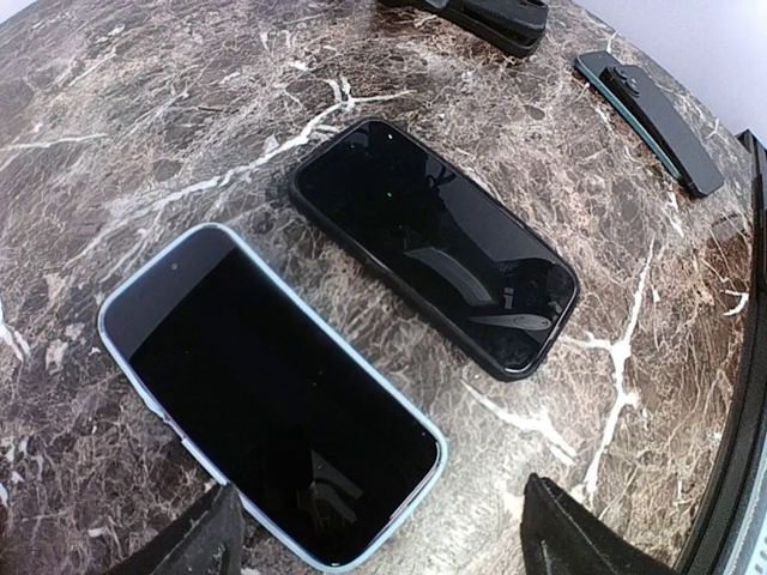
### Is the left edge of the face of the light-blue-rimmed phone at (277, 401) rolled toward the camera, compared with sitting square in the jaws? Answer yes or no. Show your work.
Normal (right, down, forward): (0.19, -0.37, -0.91)
Line between the fingertips: (1.00, -0.02, 0.01)
Result: Yes.

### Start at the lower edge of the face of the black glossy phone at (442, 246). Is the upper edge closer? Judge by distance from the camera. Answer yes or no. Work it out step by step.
Normal (right, down, forward): (0.18, -0.37, -0.91)
Result: No.

